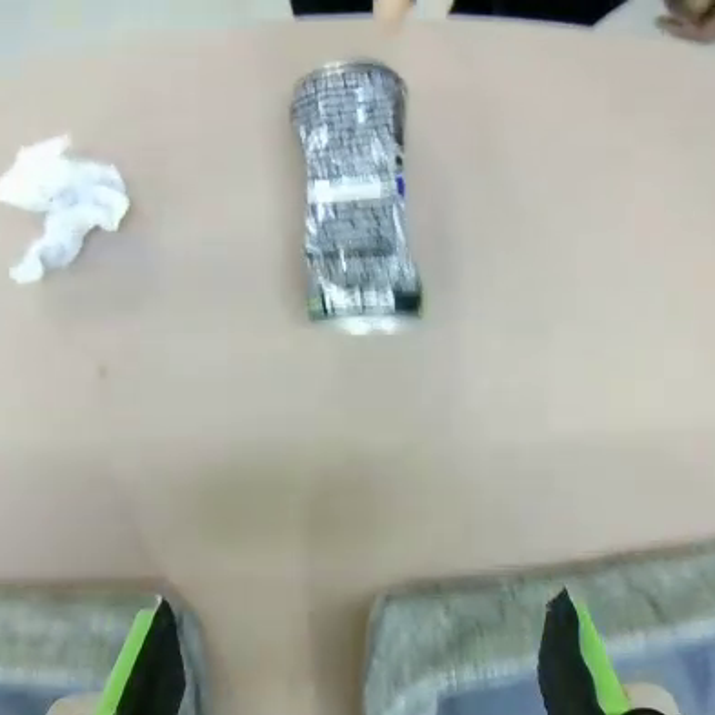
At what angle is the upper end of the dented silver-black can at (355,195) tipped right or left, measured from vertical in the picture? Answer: 3 degrees left.
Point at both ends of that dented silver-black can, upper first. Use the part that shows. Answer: (346,62) and (362,328)
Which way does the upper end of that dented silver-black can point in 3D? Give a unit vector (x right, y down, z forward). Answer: (-0.05, -1.00, 0.00)
